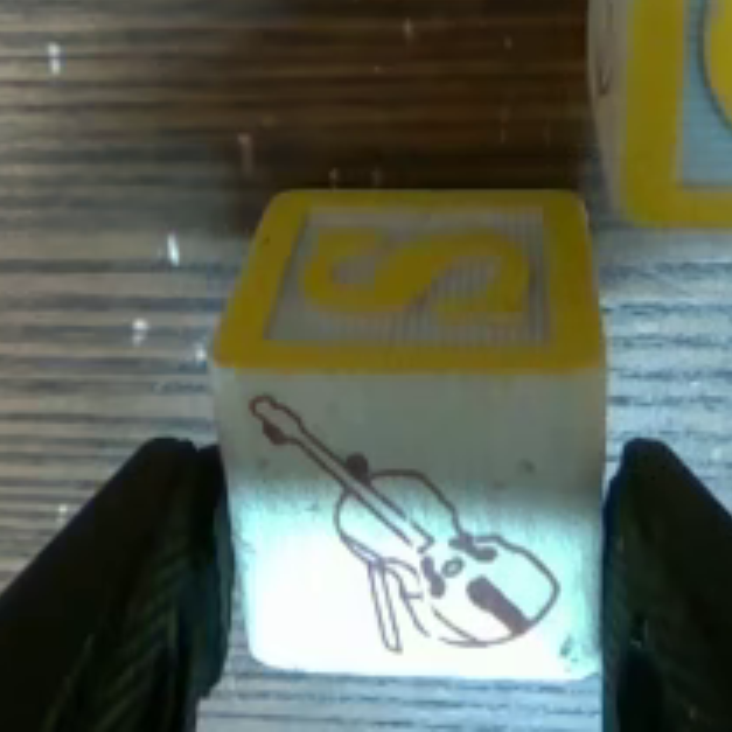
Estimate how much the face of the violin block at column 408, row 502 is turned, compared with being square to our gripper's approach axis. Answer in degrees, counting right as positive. -6
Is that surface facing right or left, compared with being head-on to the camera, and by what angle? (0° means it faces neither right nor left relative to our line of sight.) Left by 5°
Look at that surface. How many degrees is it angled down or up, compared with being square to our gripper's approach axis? Up by 9°
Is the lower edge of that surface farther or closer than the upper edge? Farther
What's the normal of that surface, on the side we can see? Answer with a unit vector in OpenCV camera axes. (-0.11, 0.50, -0.86)
